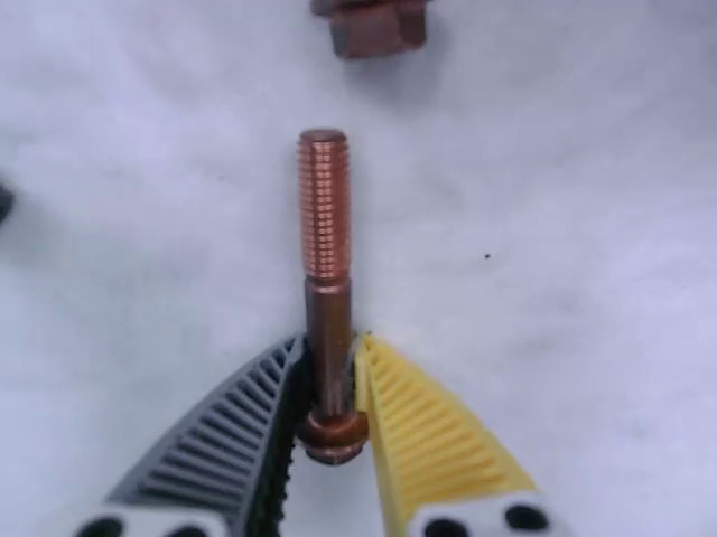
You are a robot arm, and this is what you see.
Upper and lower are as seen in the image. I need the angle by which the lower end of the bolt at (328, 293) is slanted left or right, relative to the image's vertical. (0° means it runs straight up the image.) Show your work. Ends: lower (334, 464); upper (323, 129)
Result: 2° right
